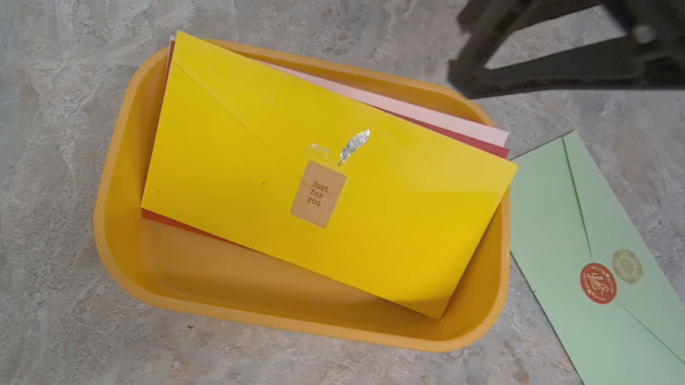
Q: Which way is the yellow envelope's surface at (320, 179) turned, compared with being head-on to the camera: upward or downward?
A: Downward
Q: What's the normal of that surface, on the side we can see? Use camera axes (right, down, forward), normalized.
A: (0.01, 0.31, -0.95)
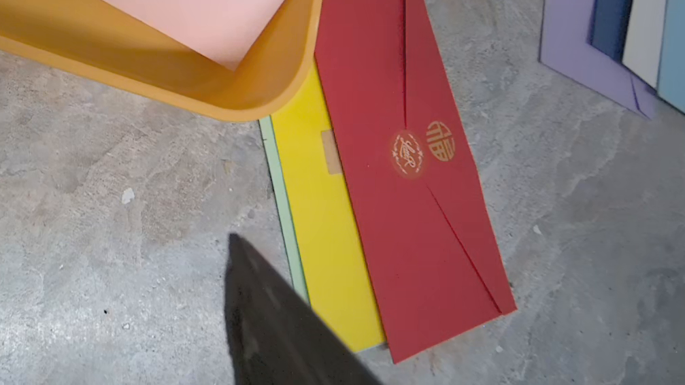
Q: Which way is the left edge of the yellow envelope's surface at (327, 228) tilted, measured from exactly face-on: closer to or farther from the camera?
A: Closer to the camera
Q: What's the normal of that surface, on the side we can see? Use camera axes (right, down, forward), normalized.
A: (0.65, 0.12, -0.75)
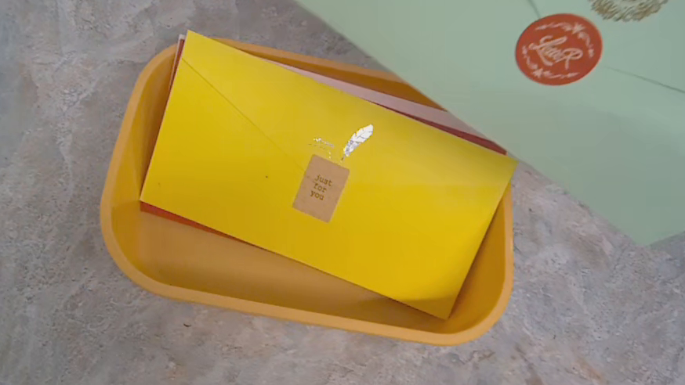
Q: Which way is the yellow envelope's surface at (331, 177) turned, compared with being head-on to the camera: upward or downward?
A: Downward
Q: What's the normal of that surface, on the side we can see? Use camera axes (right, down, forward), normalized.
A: (0.03, 0.27, -0.96)
